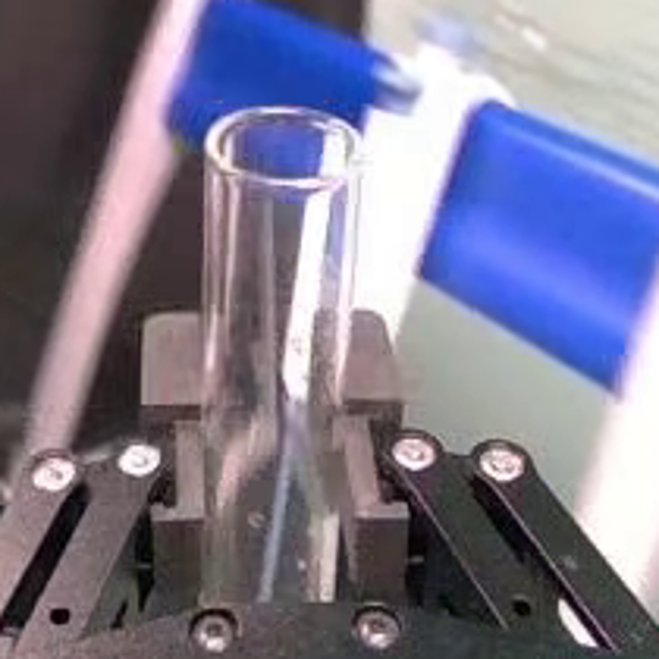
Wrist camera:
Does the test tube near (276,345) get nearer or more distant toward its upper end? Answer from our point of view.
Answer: nearer
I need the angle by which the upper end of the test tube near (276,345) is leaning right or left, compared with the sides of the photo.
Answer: right by 3°
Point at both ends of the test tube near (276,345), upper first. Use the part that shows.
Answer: (288,108) and (263,609)
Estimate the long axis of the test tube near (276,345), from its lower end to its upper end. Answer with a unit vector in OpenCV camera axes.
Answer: x=0.07, y=-0.88, z=-0.47
